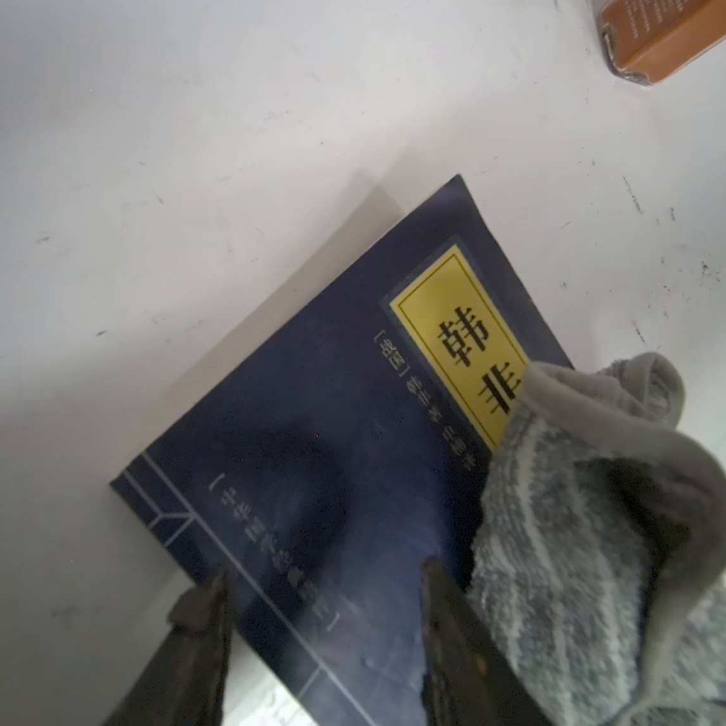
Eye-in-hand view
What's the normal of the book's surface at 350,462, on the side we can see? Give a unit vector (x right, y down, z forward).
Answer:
x=0.41, y=-0.06, z=-0.91
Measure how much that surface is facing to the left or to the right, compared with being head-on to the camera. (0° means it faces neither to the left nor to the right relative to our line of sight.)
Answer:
23° right
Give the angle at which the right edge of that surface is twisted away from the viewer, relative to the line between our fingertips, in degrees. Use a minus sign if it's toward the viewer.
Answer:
19
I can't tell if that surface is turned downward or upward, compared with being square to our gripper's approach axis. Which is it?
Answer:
Up
